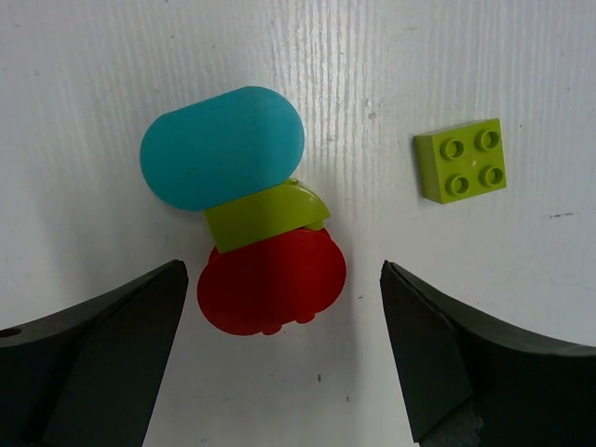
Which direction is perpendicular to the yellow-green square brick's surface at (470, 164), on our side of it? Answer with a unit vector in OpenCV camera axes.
[0.07, 0.21, -0.98]
